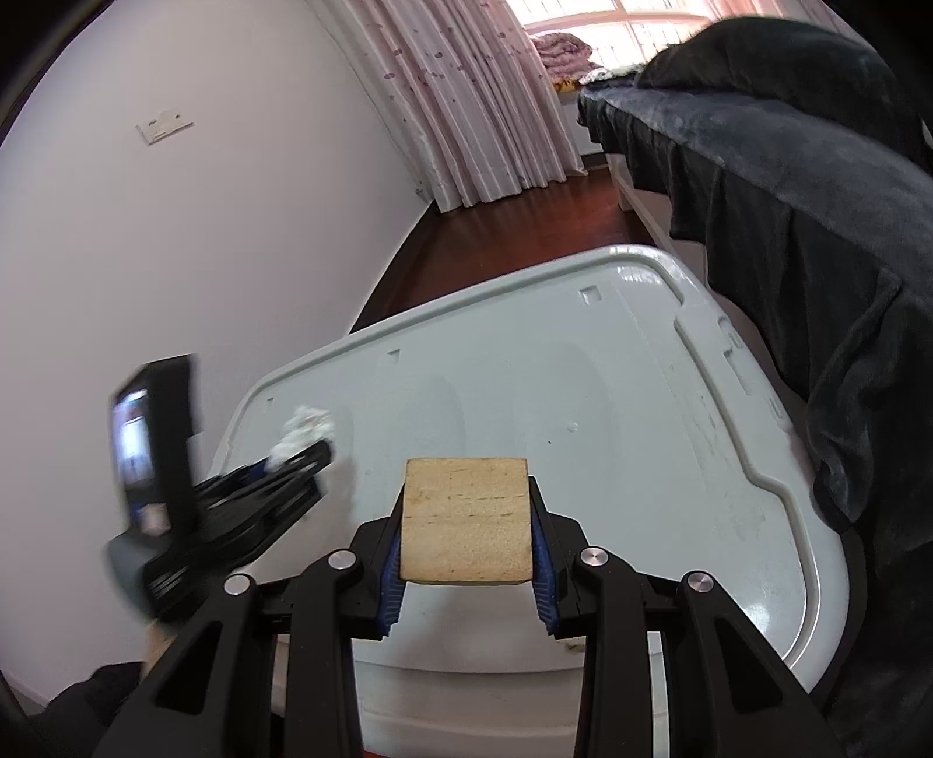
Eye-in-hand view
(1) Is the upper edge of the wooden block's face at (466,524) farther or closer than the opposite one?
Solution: farther
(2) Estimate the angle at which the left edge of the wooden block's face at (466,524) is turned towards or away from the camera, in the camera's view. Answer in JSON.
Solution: {"direction": "towards", "degrees": 1}
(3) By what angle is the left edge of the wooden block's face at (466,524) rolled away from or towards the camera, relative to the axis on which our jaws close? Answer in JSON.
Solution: {"direction": "towards", "degrees": 2}
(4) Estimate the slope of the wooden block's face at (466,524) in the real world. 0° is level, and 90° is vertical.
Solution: 28°
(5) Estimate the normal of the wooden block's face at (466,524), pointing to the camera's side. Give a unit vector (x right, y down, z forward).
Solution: x=0.02, y=-0.52, z=-0.85
